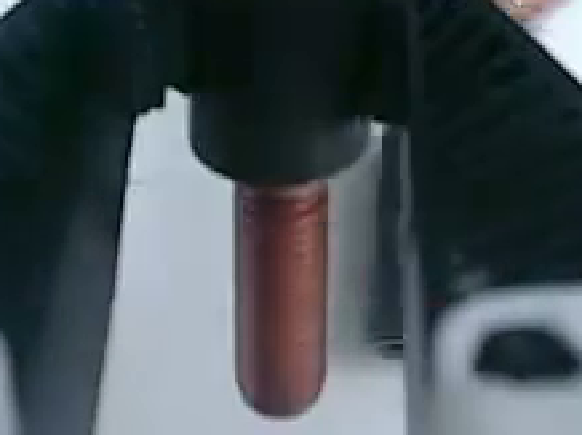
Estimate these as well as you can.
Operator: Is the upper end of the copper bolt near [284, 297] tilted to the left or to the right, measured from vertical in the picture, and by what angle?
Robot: 3° left
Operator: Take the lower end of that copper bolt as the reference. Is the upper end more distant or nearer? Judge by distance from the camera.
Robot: nearer
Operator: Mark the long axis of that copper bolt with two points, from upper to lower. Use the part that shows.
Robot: [279, 185] and [290, 417]
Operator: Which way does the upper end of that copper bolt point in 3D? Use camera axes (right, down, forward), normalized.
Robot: (-0.04, -0.76, -0.65)
